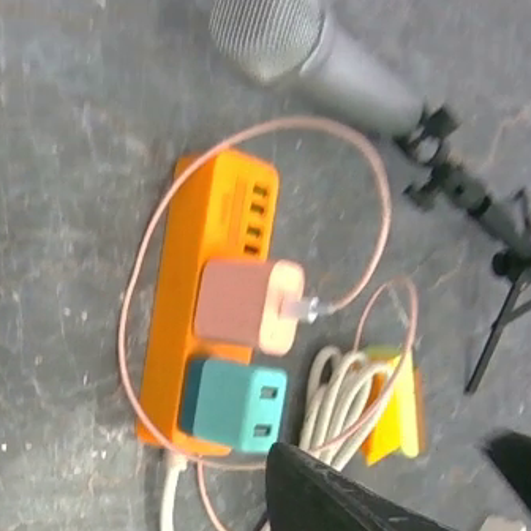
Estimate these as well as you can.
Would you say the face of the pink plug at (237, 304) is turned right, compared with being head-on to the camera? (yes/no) No.
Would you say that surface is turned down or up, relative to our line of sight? Up.
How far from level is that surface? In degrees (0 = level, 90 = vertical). 85 degrees.
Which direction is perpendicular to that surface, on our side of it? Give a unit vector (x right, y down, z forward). (-0.57, -0.19, -0.80)
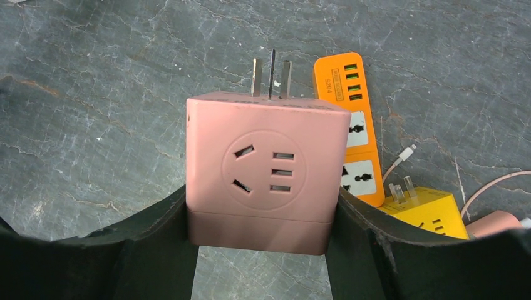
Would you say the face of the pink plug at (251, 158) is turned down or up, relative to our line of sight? Down.
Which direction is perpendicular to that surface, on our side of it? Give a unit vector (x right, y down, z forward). (-0.02, 0.29, -0.96)
